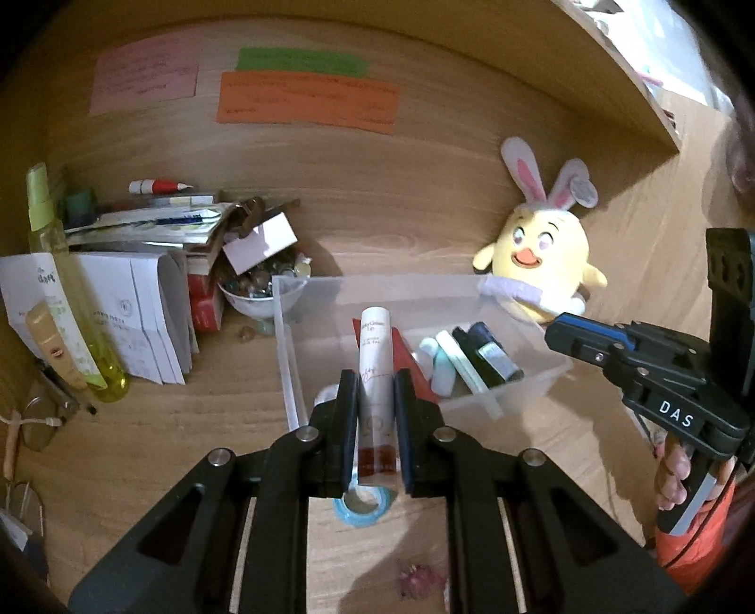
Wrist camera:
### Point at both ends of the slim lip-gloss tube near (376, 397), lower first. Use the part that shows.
(377, 486) and (376, 306)

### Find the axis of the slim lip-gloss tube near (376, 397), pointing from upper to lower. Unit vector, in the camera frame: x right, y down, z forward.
[0.01, 0.75, -0.66]

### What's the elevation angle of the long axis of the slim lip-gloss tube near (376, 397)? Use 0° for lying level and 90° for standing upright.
12 degrees

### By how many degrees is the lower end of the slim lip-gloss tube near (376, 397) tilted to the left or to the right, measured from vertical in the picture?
0 degrees

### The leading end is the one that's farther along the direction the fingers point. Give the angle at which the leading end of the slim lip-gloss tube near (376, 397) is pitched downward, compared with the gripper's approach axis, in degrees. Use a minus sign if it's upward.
-33

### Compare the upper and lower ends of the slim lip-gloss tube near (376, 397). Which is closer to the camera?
The lower end

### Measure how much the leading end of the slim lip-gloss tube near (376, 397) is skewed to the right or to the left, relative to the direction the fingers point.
0 degrees

